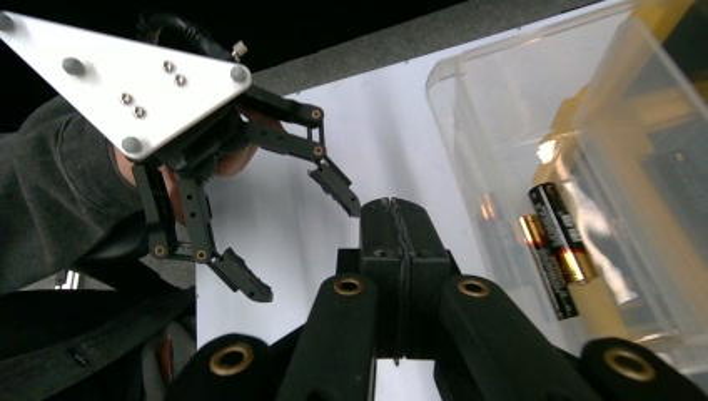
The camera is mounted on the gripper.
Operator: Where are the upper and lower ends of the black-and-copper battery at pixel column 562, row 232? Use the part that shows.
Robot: column 543, row 183 and column 581, row 283
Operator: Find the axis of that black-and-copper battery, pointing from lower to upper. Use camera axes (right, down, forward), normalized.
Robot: x=-0.13, y=-0.90, z=0.41
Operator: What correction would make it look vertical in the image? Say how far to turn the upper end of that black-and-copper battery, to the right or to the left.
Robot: turn it 21 deg to the right
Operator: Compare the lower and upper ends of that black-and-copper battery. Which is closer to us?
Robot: the lower end
